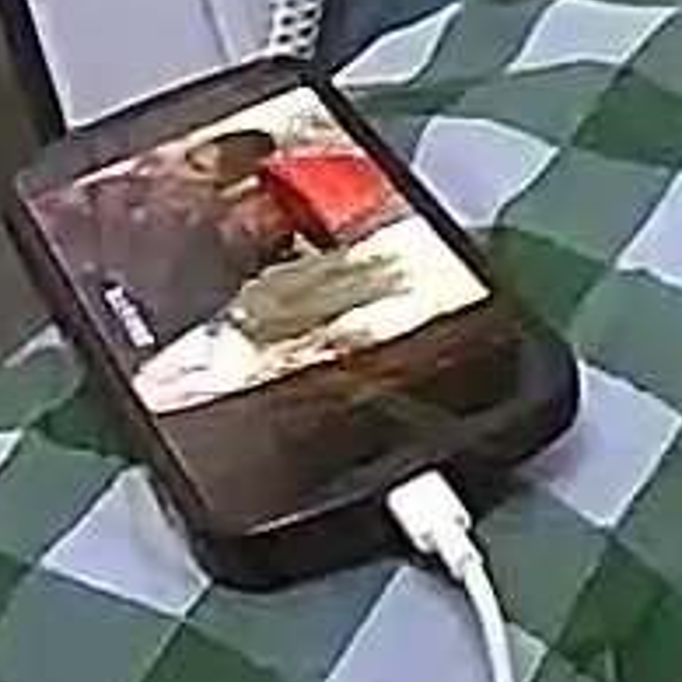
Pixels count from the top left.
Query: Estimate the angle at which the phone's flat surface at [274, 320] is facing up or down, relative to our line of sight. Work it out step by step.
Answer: Normal (right, down, forward): (-0.20, -0.82, -0.54)
Result: Up by 57 degrees
